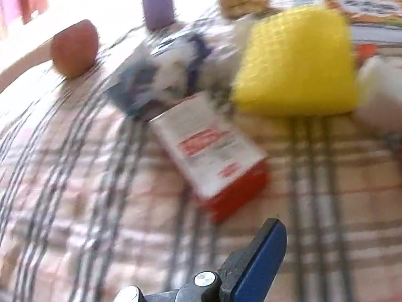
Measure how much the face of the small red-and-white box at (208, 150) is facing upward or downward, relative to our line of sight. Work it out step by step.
Normal (right, down, forward): x=-0.25, y=-0.62, z=-0.74
Result: Up by 40 deg

